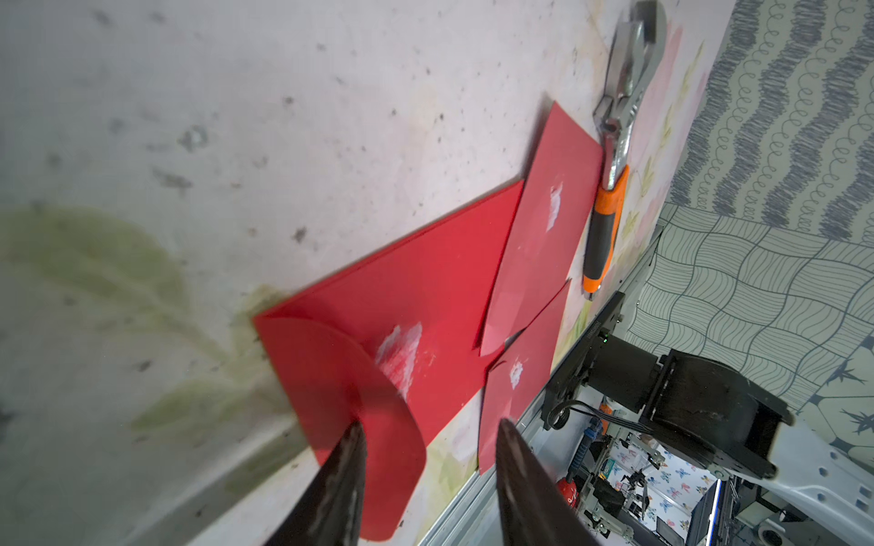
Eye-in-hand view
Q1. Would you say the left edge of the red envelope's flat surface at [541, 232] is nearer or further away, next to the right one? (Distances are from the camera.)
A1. nearer

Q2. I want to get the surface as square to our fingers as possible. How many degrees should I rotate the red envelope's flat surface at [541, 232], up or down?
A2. turn it 3 degrees up

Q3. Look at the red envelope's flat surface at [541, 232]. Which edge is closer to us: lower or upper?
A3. upper

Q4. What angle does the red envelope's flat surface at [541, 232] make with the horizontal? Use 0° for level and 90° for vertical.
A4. 1 degree

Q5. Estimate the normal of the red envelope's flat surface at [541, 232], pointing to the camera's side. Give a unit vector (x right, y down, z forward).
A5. x=0.72, y=0.36, z=-0.59

